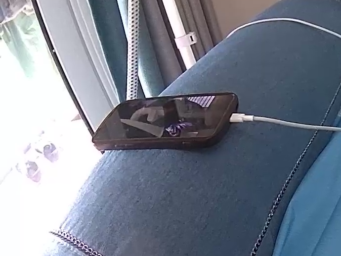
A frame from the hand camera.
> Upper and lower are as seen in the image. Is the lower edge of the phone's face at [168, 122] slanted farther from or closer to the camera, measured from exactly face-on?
Closer
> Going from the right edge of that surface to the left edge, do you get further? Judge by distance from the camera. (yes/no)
Yes
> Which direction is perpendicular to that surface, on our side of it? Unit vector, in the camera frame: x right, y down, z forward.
[-0.33, -0.78, -0.53]
